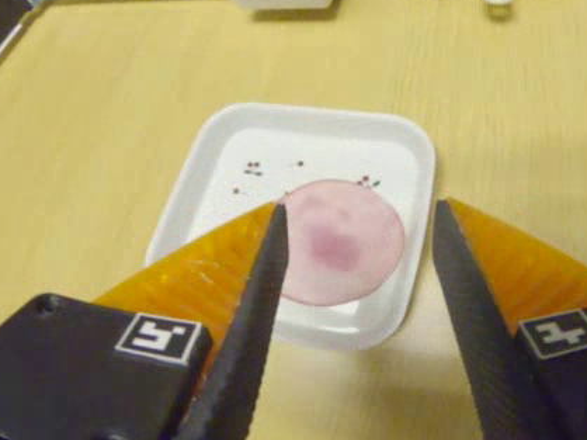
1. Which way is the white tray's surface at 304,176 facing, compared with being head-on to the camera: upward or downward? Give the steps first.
Normal (right, down, forward): x=-0.34, y=-0.23, z=-0.91
Result: Up.
